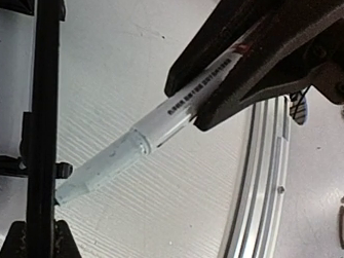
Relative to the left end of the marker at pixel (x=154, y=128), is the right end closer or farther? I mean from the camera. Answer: farther
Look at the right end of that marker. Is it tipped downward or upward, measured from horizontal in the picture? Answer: up
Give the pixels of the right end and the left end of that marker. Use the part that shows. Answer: (x=244, y=46) and (x=57, y=203)
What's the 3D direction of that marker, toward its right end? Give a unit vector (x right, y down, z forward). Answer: x=0.73, y=-0.62, z=0.30
